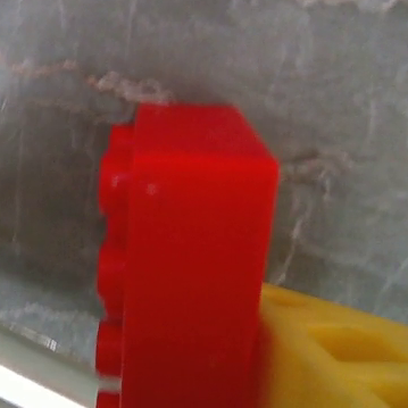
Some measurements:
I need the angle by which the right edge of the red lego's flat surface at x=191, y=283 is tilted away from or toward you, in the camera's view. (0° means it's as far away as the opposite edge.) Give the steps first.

Normal (right, down, forward): x=0.14, y=0.46, z=-0.88
Result: Away from me by 7 degrees

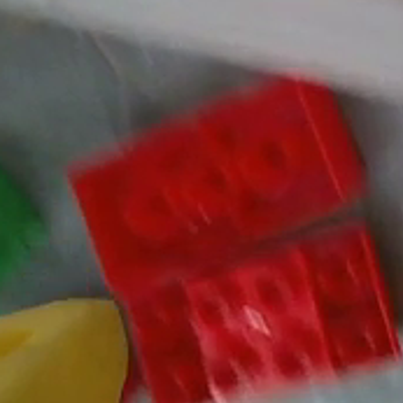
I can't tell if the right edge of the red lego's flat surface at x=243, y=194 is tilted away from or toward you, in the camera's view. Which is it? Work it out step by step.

Normal (right, down, forward): x=-0.45, y=0.19, z=-0.87
Result: Toward me

